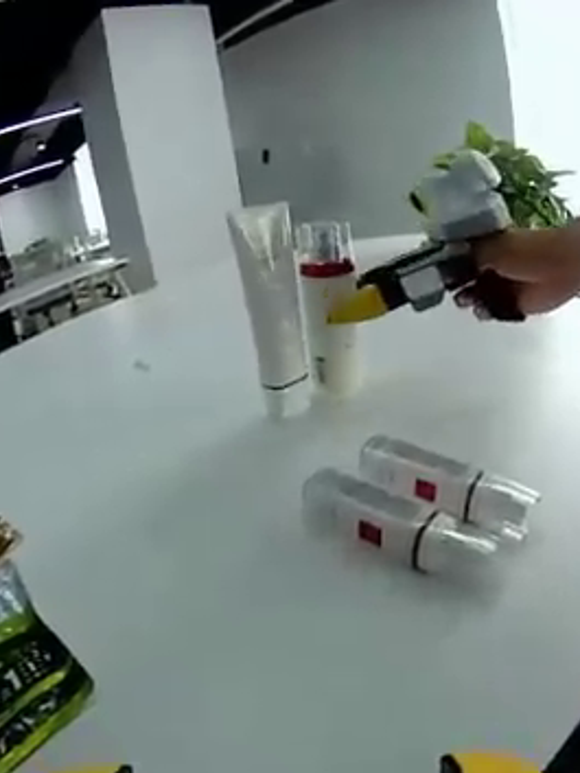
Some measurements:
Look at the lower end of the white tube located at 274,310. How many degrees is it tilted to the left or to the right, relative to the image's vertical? To the right by 9°
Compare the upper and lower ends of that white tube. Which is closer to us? The upper end
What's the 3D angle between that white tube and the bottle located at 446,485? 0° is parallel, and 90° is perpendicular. 89°
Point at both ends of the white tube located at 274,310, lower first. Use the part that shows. 289,416 and 257,206
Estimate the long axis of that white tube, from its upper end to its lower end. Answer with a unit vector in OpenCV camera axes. (0.12, 0.91, 0.40)
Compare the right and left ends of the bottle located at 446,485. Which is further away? The left end
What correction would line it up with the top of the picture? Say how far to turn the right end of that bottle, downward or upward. Turn it upward by 21°
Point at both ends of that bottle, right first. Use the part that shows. 531,520 and 360,453
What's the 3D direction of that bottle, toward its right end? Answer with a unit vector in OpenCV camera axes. (0.76, 0.19, -0.62)
